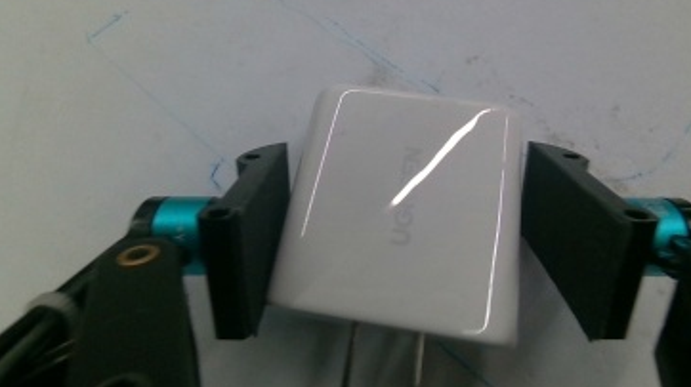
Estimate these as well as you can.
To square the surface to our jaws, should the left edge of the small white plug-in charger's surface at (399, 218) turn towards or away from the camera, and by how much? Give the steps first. Normal (right, down, forward): [-0.09, -0.30, -0.95]
Line between the fingertips: [1.00, 0.00, -0.06]
Result: Turn it towards the camera by 2°
